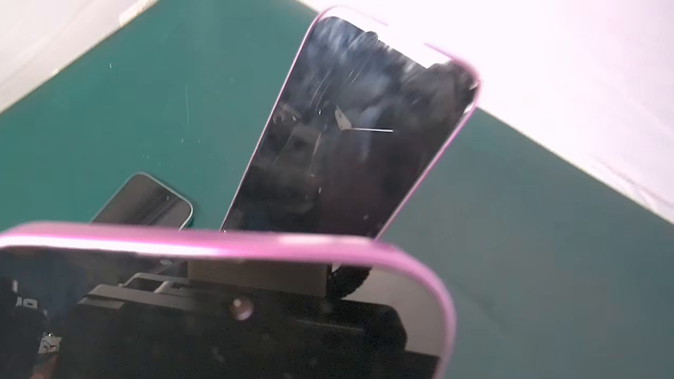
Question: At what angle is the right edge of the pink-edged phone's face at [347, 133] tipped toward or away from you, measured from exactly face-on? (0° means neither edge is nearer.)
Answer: toward me by 8°

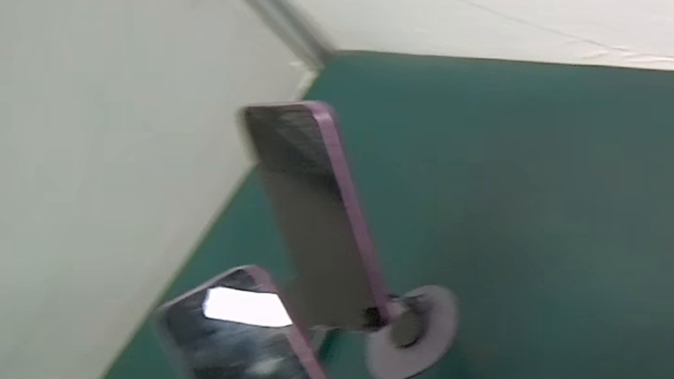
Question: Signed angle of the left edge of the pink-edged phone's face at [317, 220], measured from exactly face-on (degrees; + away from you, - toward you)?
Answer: 47

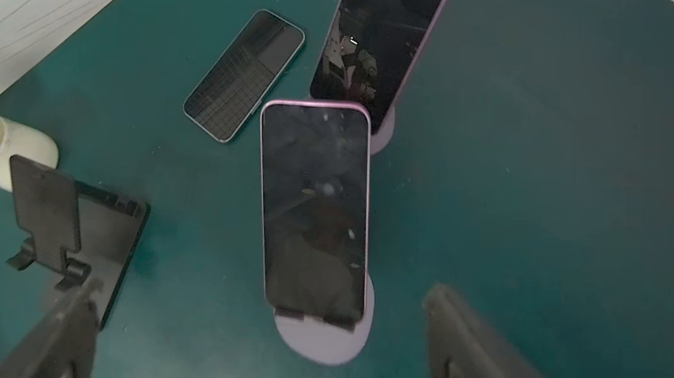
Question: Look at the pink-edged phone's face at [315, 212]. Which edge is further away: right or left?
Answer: the left edge

